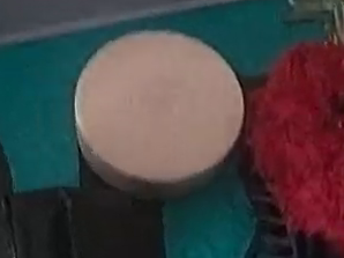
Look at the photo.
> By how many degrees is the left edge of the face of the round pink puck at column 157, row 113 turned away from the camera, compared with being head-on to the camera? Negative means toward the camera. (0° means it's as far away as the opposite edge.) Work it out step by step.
Normal (right, down, forward): (0.09, -0.43, -0.90)
Result: -5
